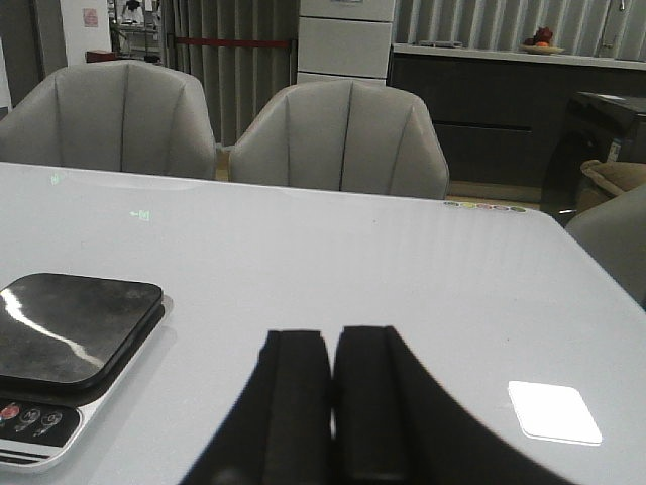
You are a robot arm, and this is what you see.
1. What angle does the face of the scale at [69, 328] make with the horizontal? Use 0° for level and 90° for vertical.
0 degrees
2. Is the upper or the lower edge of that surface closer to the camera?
Lower
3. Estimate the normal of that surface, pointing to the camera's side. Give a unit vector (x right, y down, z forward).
[0.07, -0.91, -0.40]
